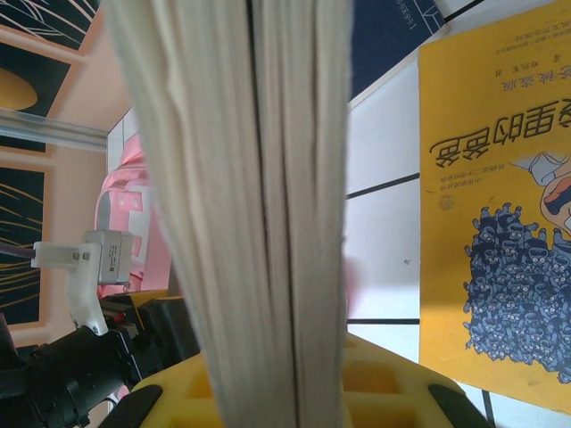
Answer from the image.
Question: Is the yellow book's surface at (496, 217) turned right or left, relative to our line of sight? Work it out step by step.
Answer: Normal (right, down, forward): [-0.71, -0.05, -0.70]
Result: left

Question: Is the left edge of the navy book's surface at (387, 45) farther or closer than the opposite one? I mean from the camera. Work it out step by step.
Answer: Normal (right, down, forward): [-0.71, -0.08, -0.70]
Result: farther

